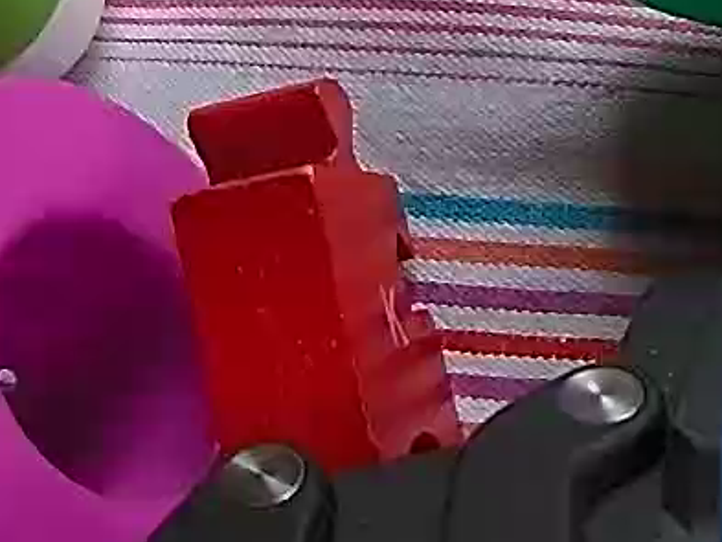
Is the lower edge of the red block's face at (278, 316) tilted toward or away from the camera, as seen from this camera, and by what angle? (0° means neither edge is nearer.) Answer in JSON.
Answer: {"direction": "away", "degrees": 3}
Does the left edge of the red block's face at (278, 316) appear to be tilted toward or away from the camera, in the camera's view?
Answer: Away.
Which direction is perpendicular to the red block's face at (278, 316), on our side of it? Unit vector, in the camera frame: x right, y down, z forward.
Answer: [-0.36, 0.01, -0.93]
